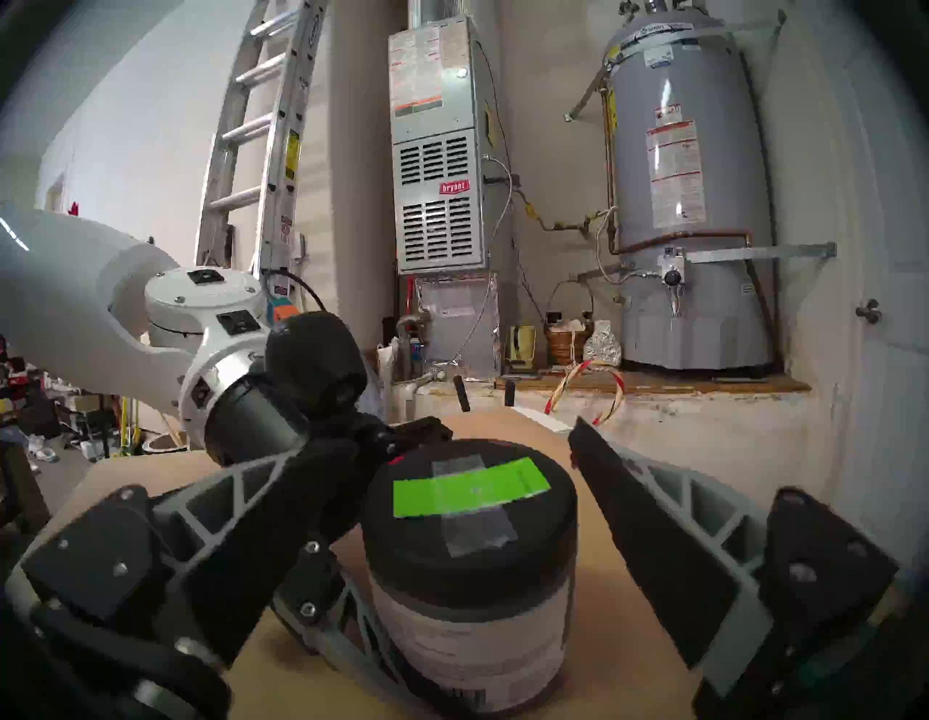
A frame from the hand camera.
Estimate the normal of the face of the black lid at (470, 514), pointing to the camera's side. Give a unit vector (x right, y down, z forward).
[-0.06, -0.96, -0.27]
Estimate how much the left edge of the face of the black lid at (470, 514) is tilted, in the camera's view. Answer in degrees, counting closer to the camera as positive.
-5
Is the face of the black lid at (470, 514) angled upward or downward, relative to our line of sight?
upward
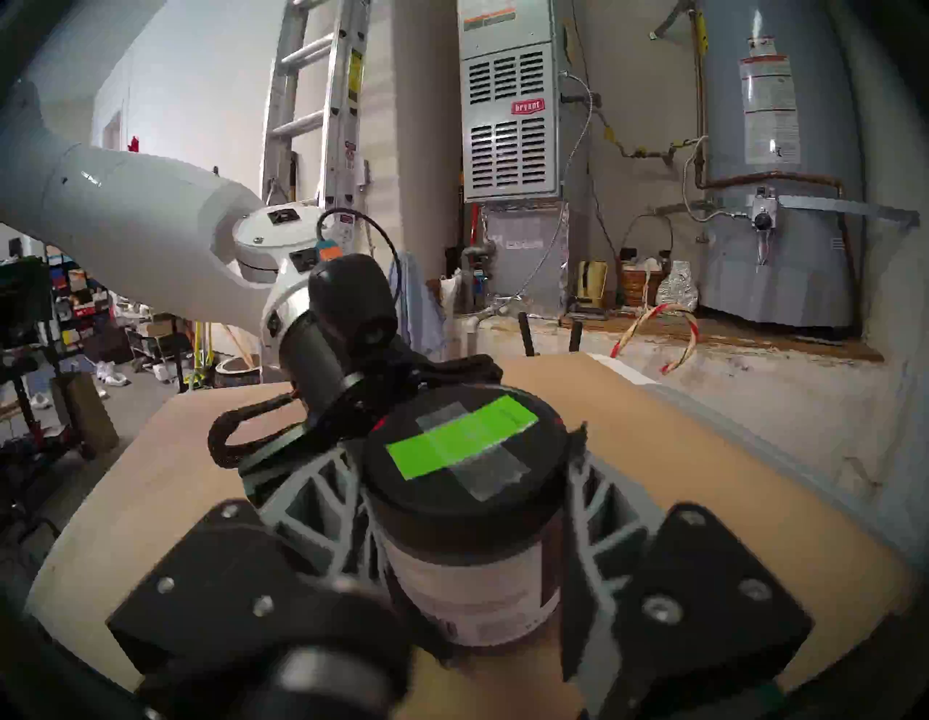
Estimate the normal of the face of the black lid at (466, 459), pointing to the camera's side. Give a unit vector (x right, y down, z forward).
[-0.09, -0.83, -0.55]
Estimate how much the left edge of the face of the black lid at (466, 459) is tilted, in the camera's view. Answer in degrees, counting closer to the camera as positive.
-6
